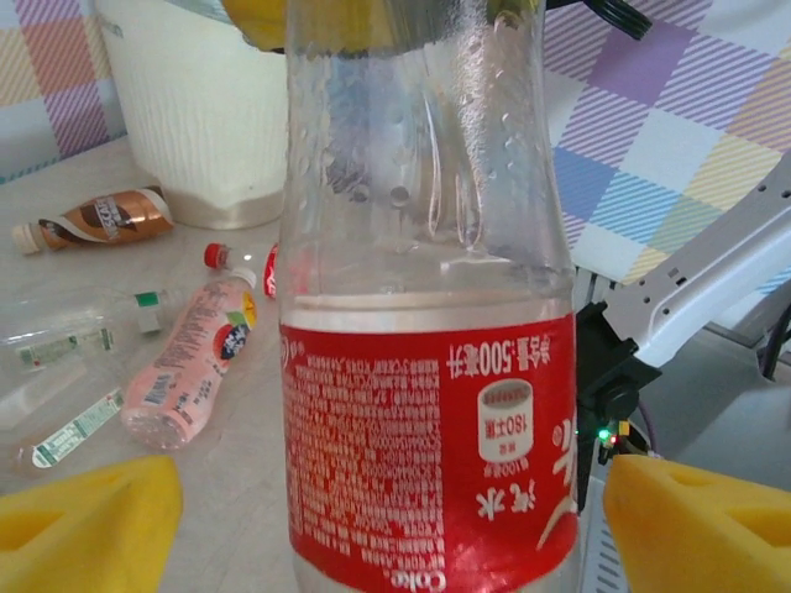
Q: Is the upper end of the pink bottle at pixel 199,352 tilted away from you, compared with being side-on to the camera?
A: Yep.
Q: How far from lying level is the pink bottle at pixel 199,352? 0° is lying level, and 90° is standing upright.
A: 1 degree.
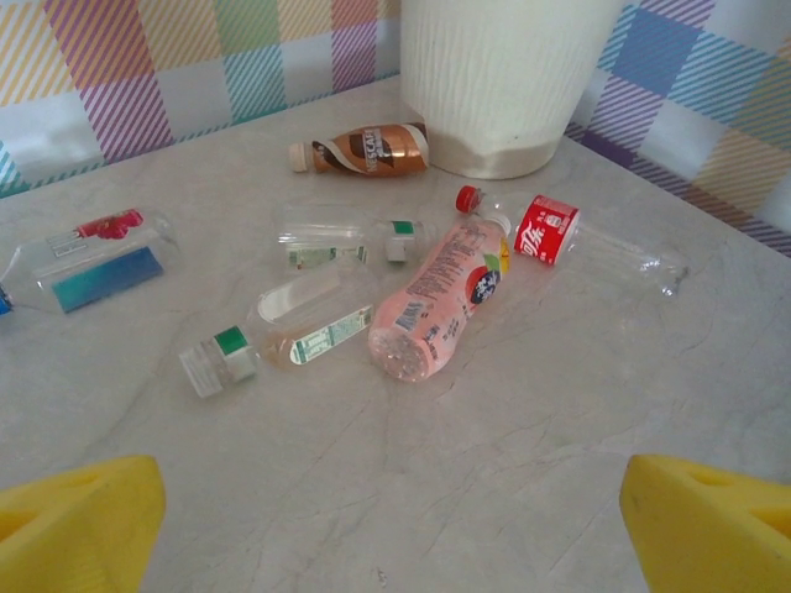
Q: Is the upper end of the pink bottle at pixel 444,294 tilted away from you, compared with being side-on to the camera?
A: Yep.
